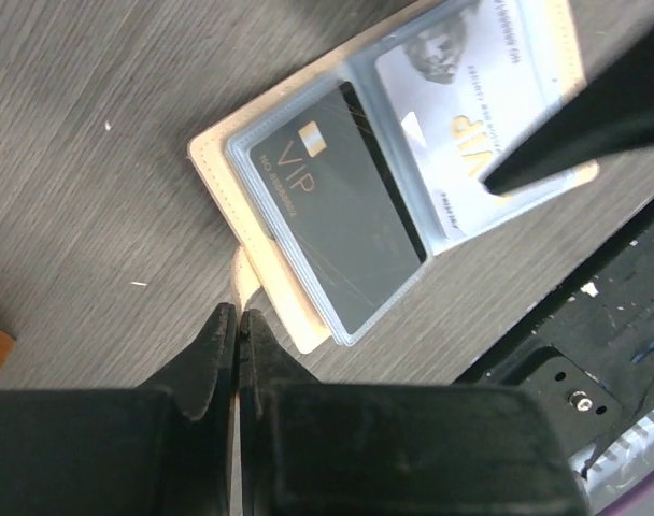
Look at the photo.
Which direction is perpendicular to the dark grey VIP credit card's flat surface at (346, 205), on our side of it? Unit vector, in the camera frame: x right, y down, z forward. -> (0.59, 0.11, -0.80)
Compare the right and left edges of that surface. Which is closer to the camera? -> left
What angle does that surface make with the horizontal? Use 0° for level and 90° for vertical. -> 25°
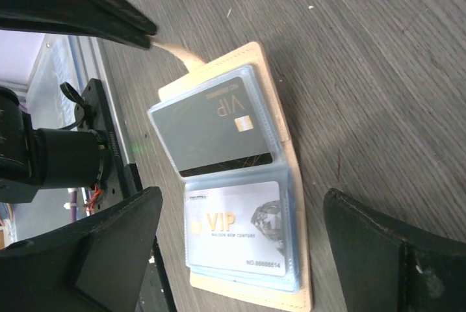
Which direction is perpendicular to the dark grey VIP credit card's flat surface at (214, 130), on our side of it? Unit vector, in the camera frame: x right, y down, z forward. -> (-0.51, 0.43, -0.75)
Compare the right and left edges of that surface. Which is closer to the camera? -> right
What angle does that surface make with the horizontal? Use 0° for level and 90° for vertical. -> 28°
